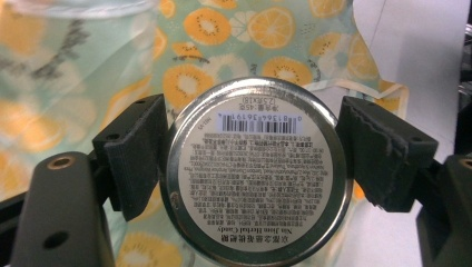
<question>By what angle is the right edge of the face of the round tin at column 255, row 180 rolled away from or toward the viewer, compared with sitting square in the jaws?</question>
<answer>3 degrees away</answer>
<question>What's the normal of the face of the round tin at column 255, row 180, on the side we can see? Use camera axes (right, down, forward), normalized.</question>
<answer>x=0.06, y=-0.08, z=-0.99</answer>
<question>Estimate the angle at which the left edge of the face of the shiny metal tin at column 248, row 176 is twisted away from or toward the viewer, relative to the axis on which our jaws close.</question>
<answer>3 degrees toward</answer>
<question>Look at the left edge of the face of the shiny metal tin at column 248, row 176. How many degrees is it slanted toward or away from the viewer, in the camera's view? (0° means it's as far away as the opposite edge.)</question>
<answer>6 degrees toward</answer>
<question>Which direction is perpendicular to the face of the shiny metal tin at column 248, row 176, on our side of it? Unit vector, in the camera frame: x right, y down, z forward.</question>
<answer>x=0.06, y=-0.08, z=-1.00</answer>
